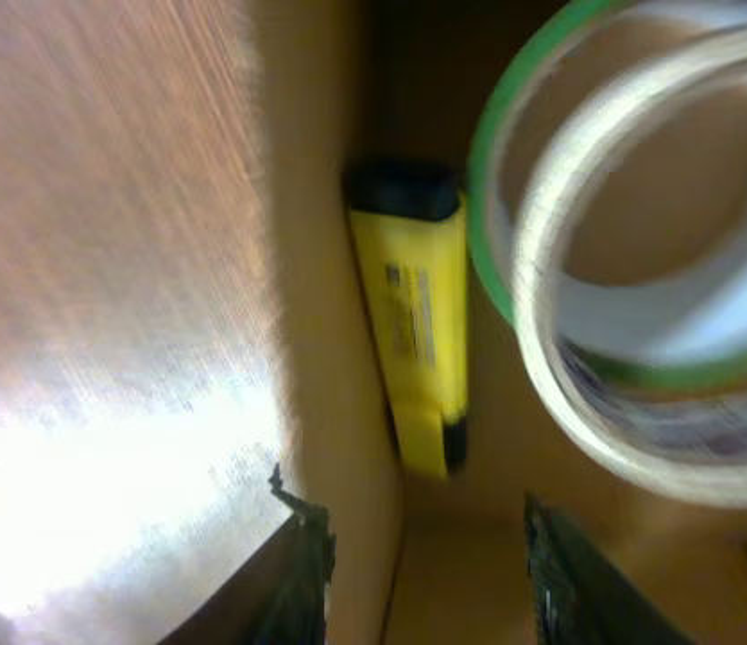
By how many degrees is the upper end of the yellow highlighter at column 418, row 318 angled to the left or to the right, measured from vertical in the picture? 7 degrees left
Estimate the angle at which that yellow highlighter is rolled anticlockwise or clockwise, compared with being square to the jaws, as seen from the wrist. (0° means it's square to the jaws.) 6 degrees anticlockwise
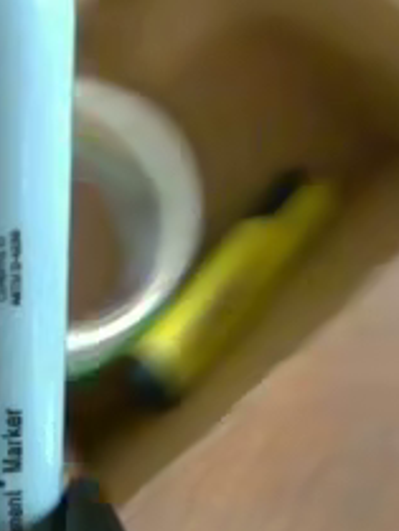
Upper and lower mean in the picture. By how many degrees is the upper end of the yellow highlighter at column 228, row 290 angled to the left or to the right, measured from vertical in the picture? 40 degrees right
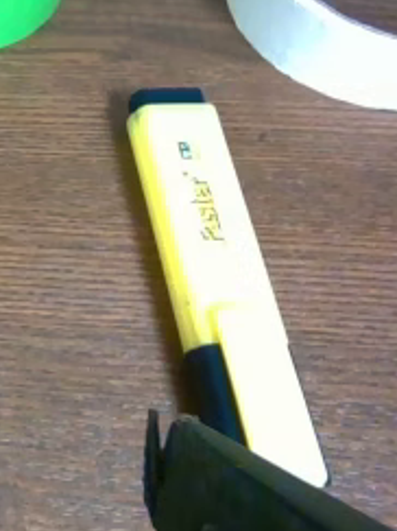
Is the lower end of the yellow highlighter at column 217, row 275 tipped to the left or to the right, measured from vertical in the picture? right
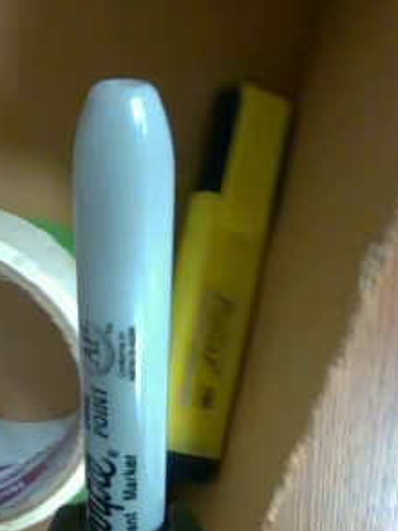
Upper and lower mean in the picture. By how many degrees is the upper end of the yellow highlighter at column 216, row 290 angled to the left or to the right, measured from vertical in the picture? 10 degrees right
